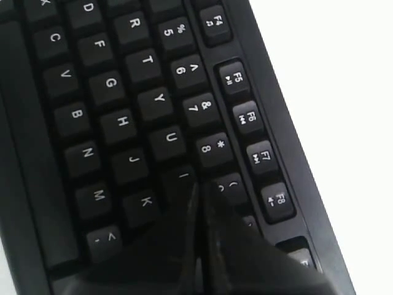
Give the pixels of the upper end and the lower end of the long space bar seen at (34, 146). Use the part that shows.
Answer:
(6, 22) and (61, 265)
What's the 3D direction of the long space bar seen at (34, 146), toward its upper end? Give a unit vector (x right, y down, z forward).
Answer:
(-0.28, -0.96, 0.08)
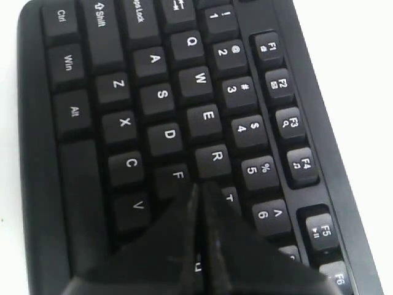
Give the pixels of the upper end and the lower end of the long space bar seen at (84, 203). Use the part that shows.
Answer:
(76, 142) and (92, 270)
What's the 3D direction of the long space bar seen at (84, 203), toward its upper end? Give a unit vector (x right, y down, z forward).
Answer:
(-0.20, -0.97, 0.17)
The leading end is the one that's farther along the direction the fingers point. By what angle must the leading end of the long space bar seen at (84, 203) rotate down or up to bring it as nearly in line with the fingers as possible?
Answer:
Turn it down by 57°
